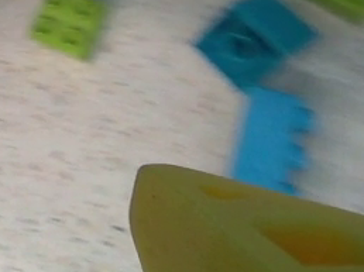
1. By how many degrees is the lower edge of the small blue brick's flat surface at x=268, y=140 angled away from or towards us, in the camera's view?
2 degrees towards us
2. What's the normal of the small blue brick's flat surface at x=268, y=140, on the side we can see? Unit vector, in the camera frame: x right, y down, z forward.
x=-0.04, y=-0.03, z=-1.00
